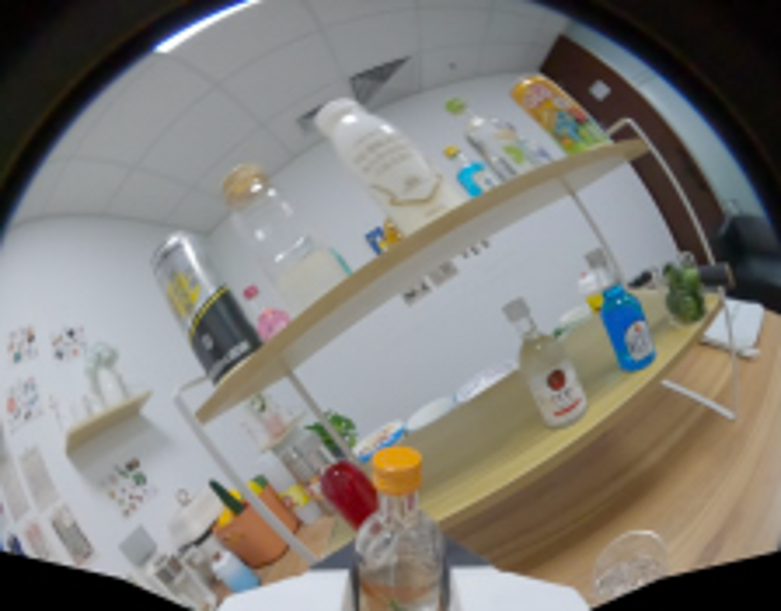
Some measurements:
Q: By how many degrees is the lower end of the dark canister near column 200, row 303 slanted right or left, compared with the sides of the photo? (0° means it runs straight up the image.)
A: 30 degrees right
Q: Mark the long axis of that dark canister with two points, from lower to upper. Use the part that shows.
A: column 240, row 365 and column 167, row 240
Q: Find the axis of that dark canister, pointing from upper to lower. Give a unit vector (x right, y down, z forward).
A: (0.56, 0.83, -0.02)
